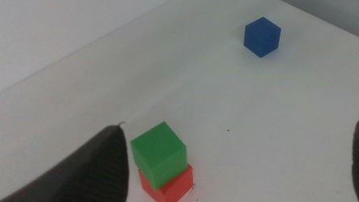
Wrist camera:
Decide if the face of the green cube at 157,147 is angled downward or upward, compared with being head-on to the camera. Up
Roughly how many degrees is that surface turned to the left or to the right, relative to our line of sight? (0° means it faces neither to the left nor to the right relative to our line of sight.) Left by 7°
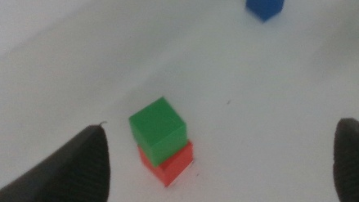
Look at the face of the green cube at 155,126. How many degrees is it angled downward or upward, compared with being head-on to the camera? Up by 26°
